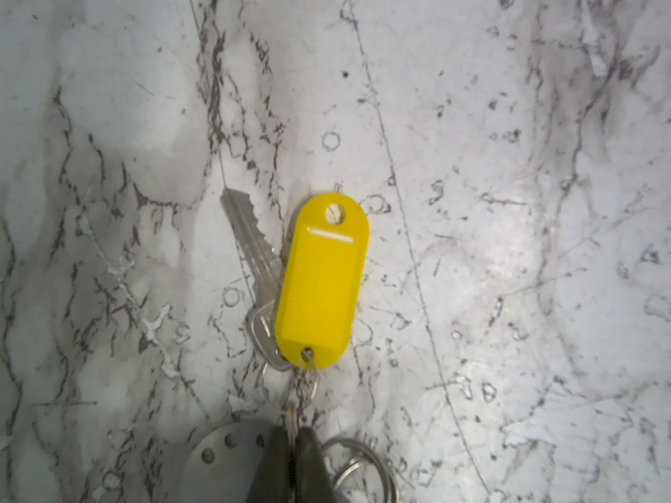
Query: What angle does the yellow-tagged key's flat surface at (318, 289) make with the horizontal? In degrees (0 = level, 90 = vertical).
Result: 2°
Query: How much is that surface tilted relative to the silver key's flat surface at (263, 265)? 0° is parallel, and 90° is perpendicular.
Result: 3°
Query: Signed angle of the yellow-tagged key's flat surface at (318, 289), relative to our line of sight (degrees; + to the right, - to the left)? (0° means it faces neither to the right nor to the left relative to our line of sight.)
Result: 5
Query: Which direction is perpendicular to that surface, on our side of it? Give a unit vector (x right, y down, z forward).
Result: (0.13, -0.02, -0.99)
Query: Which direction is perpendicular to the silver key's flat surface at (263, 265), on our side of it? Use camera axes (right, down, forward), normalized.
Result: (0.16, -0.07, -0.99)
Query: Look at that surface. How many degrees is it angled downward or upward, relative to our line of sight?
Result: 2° upward
